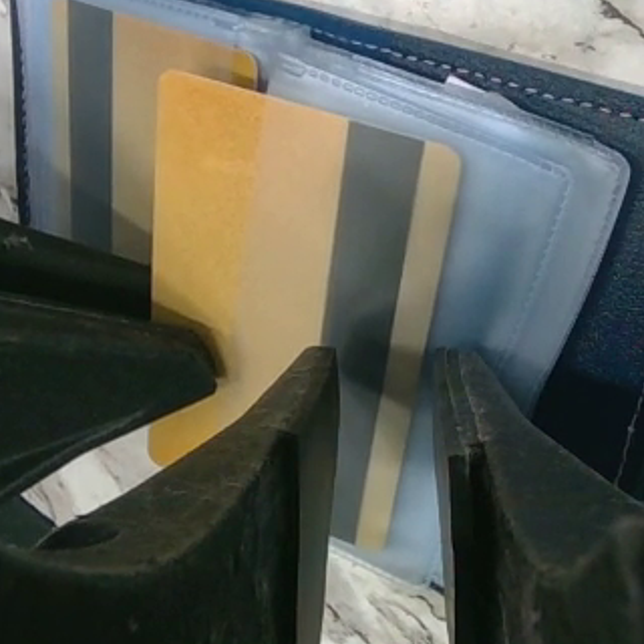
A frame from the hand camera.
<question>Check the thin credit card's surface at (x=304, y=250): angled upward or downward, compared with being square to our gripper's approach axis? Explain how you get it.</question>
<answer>Normal (right, down, forward): x=-0.46, y=0.39, z=-0.79
Fingers: x=0.06, y=-0.81, z=0.58
Result: upward</answer>
